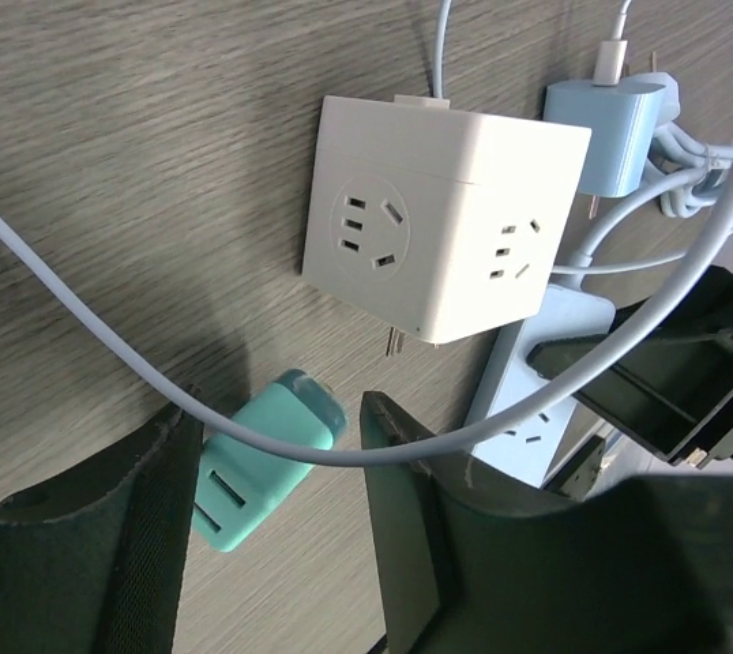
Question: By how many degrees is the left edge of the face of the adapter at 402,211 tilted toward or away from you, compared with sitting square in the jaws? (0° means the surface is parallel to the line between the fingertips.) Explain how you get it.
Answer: Normal (right, down, forward): [-0.68, 0.17, -0.71]
Line between the fingertips: [0.99, 0.00, 0.14]
Result: away by 51 deg

